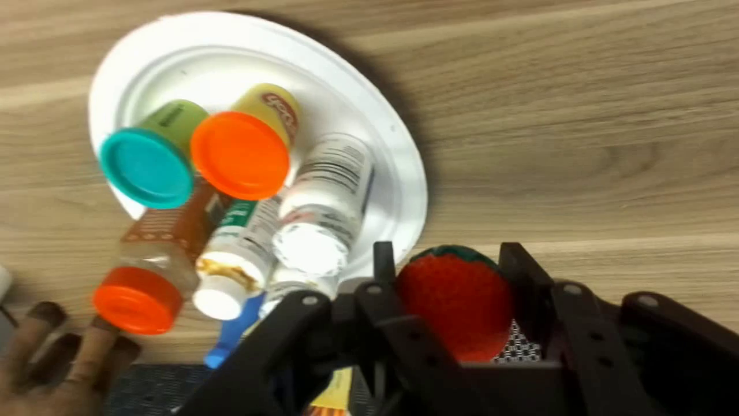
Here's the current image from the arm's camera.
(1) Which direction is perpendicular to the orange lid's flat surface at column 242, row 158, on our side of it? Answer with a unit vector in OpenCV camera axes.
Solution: x=-0.06, y=0.62, z=-0.78
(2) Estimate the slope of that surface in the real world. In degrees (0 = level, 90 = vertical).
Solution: 4 degrees
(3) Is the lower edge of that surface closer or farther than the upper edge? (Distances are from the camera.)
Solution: farther
